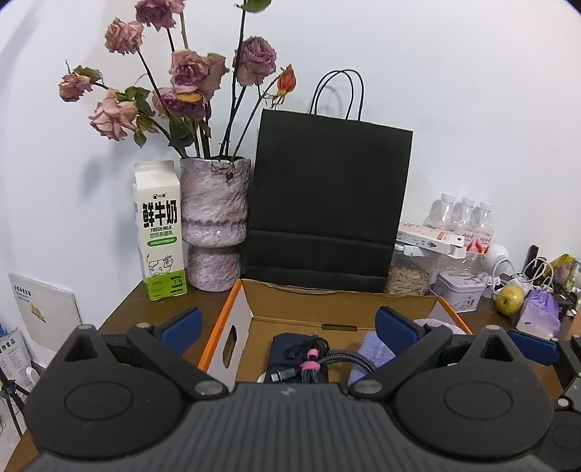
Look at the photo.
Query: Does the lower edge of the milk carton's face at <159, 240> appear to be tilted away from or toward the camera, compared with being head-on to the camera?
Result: Away from the camera
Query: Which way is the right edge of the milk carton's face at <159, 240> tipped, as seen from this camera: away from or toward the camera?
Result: Away from the camera
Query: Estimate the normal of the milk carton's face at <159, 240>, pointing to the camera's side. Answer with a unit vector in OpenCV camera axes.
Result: [0.61, 0.28, -0.74]
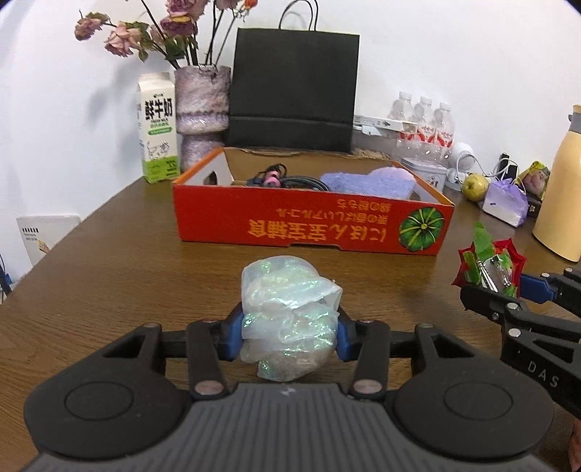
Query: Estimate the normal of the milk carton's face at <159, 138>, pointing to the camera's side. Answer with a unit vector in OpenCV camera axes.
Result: [0.63, 0.38, -0.67]
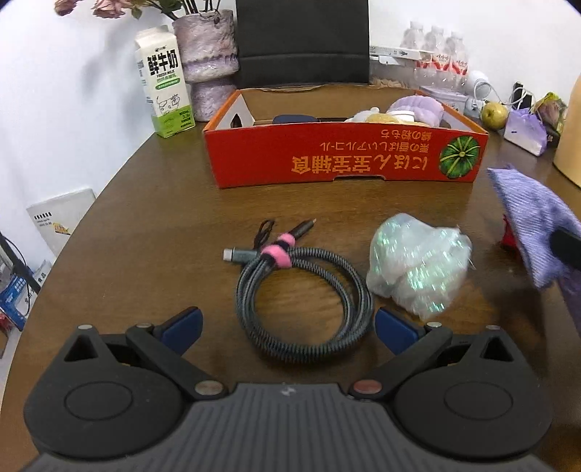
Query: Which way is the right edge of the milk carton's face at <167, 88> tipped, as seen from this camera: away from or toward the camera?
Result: Away from the camera
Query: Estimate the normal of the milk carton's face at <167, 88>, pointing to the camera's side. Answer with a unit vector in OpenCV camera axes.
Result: [0.64, 0.46, -0.61]
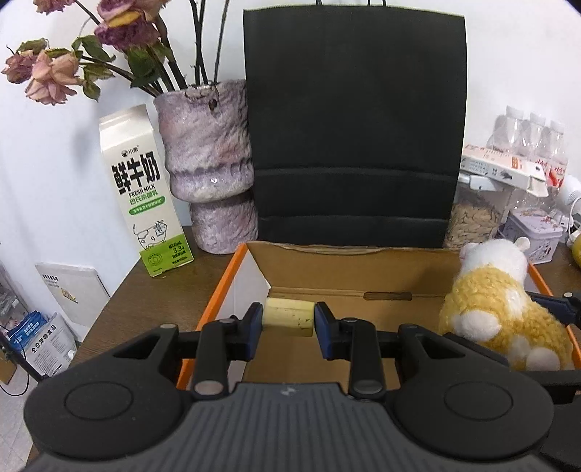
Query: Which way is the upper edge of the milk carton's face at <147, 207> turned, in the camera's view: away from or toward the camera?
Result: Toward the camera
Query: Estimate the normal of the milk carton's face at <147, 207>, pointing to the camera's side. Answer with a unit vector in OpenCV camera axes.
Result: [0.52, 0.42, -0.75]
